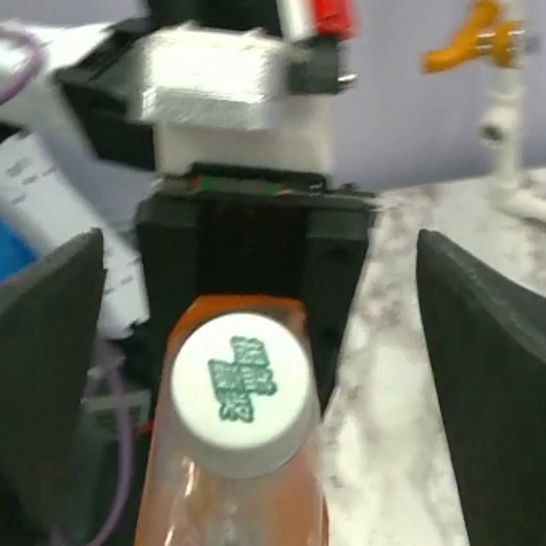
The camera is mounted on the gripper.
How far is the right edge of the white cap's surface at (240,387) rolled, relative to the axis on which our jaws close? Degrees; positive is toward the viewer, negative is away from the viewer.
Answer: -4
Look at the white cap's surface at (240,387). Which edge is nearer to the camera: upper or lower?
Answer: Lower.
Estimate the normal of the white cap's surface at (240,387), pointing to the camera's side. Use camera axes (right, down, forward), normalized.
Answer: (0.03, -0.46, -0.89)
